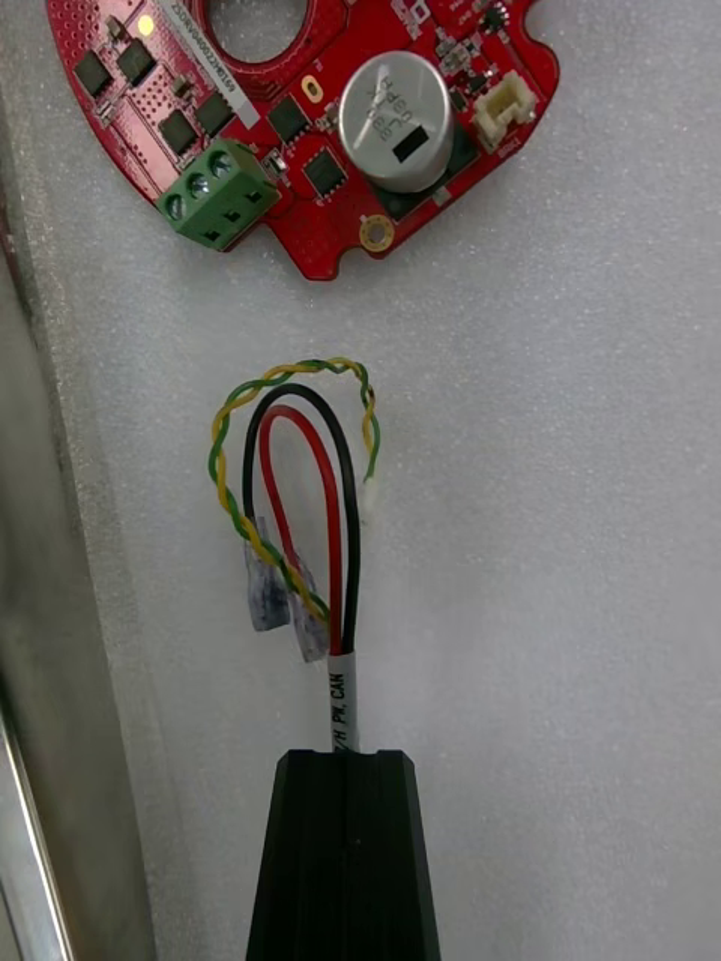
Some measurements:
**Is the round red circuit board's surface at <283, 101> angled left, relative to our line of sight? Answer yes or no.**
yes

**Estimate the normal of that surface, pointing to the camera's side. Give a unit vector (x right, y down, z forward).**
[-0.21, 0.32, -0.92]

